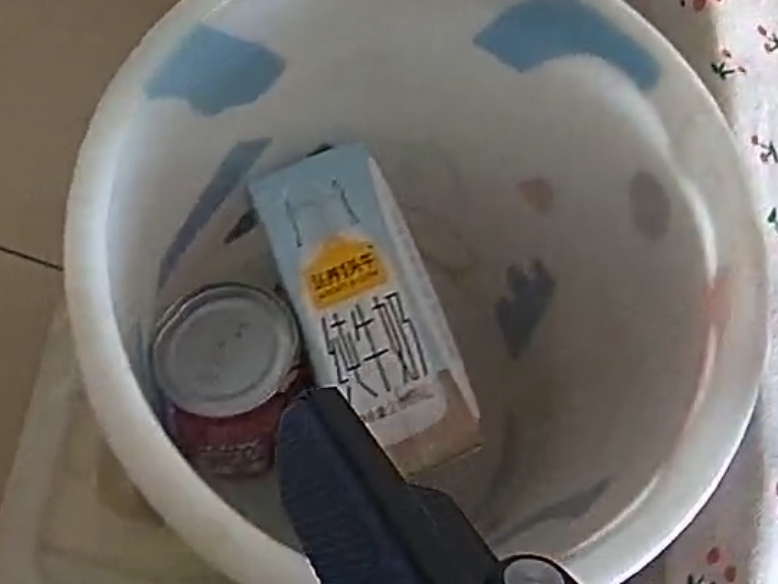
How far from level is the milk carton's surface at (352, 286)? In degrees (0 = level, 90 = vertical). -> 21°
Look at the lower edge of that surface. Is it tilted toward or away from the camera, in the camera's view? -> Toward
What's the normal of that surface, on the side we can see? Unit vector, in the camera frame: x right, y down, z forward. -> [0.01, -0.30, -0.95]
